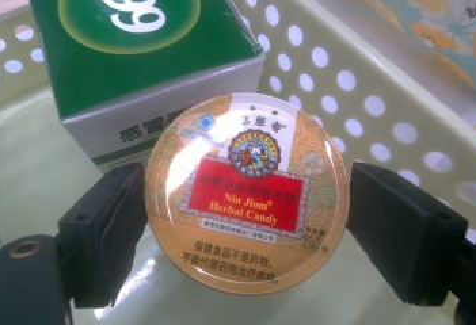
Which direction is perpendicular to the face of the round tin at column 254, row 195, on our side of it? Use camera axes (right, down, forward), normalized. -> x=0.06, y=-0.25, z=-0.97
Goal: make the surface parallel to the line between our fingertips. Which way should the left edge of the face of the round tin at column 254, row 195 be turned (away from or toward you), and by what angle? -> 0 degrees.
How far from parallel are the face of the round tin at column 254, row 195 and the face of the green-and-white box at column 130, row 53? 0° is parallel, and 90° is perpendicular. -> 9 degrees.
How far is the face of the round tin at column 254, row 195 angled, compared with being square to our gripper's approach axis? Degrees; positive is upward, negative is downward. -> 32
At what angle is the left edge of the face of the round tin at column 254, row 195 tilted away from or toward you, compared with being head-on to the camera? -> 7 degrees toward me.
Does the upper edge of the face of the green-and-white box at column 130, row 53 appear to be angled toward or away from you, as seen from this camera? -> Away from me.
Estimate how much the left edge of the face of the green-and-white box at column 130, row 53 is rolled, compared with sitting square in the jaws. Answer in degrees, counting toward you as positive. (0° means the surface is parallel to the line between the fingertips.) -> 5
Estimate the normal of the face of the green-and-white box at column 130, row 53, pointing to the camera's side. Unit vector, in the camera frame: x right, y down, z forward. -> x=0.14, y=-0.36, z=-0.92
